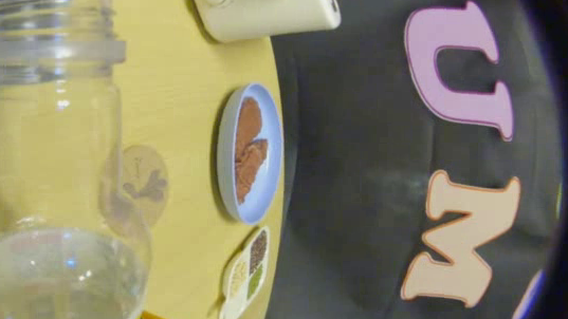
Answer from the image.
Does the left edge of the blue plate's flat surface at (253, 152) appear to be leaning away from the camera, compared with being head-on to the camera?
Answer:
No
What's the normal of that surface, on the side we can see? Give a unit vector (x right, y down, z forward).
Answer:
[0.96, 0.06, -0.26]
